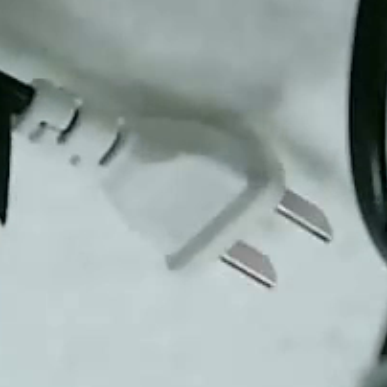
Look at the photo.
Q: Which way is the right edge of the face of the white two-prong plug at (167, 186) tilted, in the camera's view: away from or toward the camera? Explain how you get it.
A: Normal (right, down, forward): x=0.16, y=0.65, z=-0.74
Result: away from the camera
